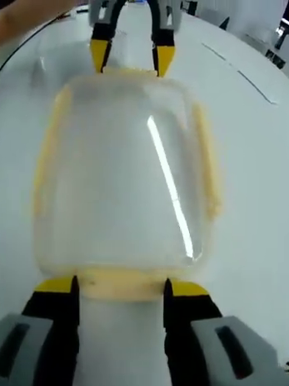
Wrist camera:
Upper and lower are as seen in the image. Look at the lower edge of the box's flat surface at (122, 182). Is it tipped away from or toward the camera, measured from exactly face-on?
toward
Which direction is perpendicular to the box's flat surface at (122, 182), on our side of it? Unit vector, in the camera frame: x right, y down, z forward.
x=0.14, y=-0.38, z=-0.91
